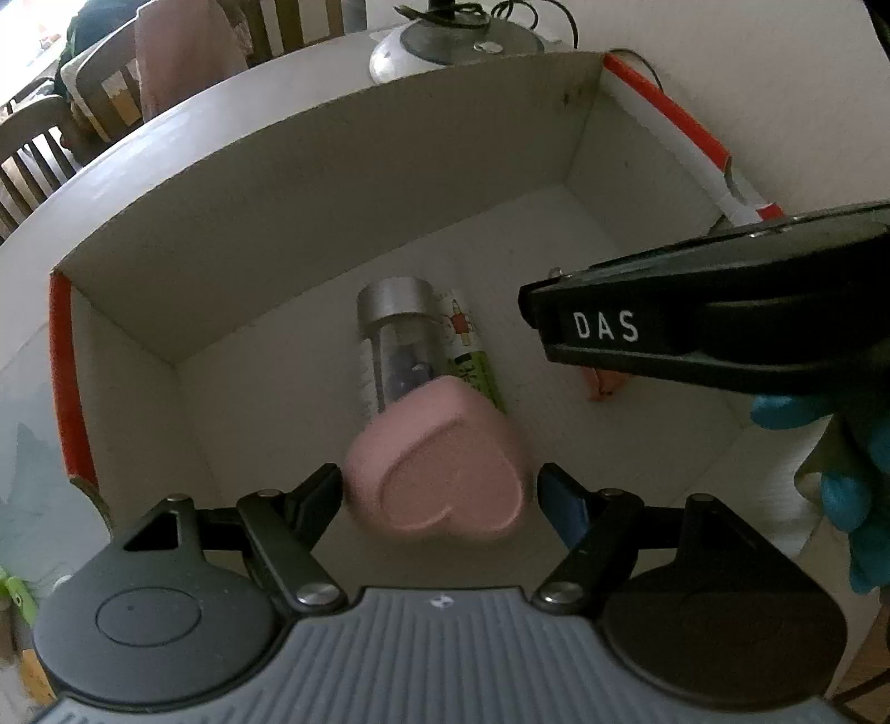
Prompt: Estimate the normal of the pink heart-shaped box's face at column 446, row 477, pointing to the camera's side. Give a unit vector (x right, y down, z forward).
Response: [0.09, -0.26, -0.96]

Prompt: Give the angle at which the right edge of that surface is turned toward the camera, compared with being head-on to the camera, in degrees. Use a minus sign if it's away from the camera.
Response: -6

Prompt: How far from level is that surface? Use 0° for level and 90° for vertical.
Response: 6°

